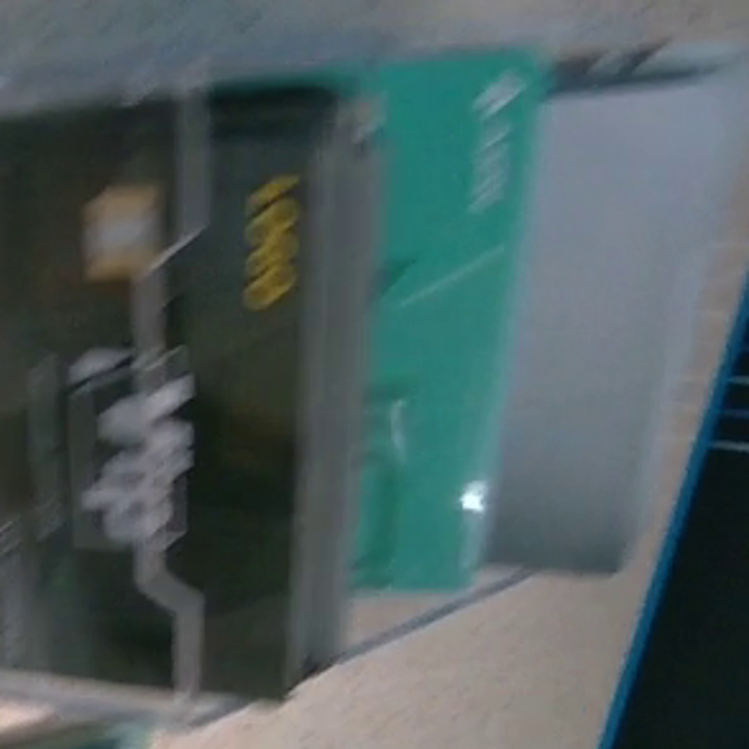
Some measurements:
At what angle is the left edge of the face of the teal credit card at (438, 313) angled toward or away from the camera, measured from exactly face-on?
8 deg toward

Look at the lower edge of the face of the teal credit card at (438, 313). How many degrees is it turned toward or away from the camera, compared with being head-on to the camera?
9 deg away

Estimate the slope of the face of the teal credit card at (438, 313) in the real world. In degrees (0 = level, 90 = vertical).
59 deg

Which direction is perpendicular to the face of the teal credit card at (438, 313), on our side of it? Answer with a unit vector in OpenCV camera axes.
x=0.08, y=0.20, z=-0.98

